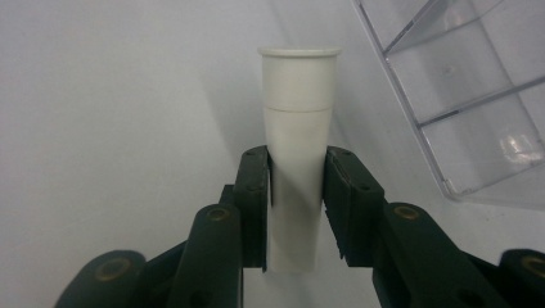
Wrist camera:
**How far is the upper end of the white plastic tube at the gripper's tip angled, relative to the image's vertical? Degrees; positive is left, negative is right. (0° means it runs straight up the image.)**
-1

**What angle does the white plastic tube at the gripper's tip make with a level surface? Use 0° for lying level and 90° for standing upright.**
29 degrees.

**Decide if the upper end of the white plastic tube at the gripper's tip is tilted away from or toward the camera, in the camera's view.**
Toward.

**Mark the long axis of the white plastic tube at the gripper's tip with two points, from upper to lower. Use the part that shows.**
x=298, y=47 and x=295, y=272

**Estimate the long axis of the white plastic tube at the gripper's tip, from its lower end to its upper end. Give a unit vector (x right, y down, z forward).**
x=-0.02, y=-0.92, z=-0.40

